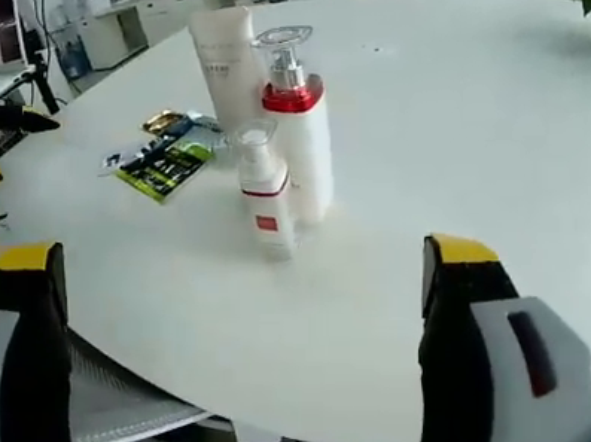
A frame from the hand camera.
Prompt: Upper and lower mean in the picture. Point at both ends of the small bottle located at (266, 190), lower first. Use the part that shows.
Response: (283, 259) and (248, 121)

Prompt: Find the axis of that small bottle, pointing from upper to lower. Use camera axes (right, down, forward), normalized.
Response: [0.14, 0.70, 0.70]

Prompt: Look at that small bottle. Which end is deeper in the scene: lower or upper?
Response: lower

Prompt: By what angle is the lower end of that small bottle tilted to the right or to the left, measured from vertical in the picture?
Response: 14° right

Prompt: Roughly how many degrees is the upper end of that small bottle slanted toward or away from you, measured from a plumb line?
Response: 6° away

